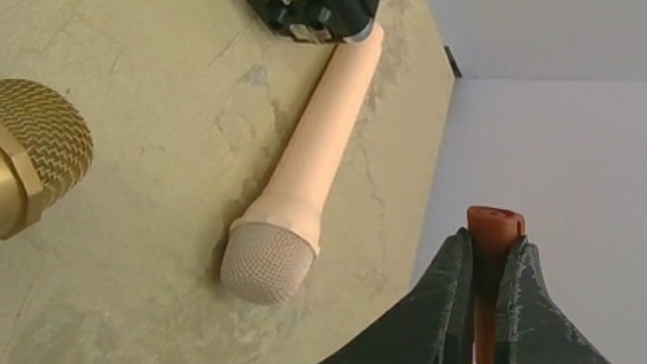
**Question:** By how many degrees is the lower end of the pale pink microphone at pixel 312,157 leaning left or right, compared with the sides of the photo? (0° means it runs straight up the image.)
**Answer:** 24 degrees left

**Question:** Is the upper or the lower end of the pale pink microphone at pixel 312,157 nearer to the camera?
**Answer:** Lower

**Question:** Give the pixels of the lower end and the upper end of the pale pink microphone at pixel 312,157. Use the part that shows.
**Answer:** 249,300 and 373,22

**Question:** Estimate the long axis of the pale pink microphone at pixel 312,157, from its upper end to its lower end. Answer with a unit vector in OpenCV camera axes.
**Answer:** [-0.29, 0.73, -0.62]

